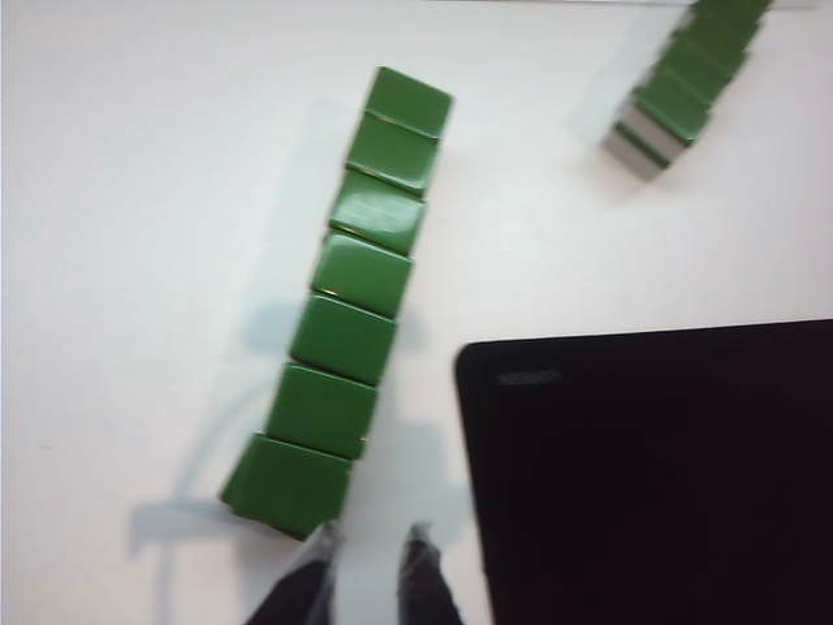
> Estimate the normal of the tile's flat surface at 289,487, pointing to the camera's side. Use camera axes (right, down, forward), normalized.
[0.21, -0.25, -0.94]
